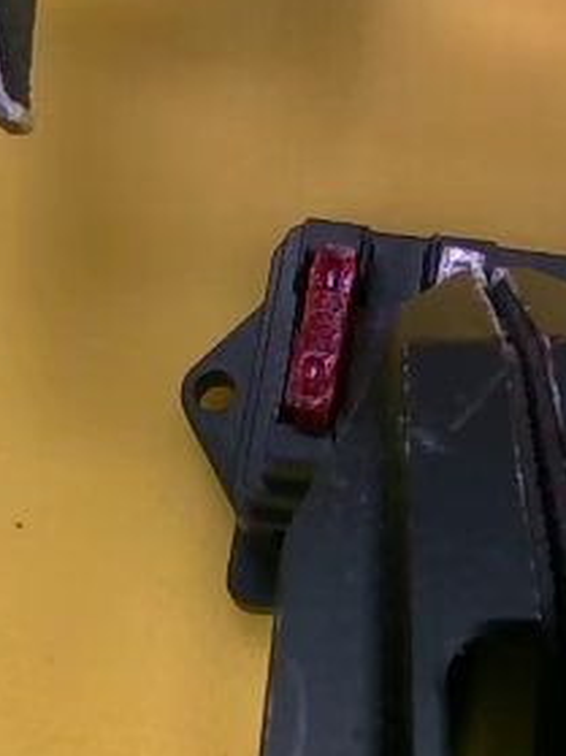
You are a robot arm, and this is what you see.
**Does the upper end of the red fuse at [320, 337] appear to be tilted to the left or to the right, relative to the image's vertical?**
to the right

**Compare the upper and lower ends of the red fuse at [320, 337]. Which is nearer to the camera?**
the lower end

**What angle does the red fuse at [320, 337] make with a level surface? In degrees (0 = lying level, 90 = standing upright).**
0 deg

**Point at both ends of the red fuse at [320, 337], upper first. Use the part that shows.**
[338, 246] and [302, 430]

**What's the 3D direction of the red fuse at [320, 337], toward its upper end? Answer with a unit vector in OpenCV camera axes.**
[0.19, -0.94, 0.28]

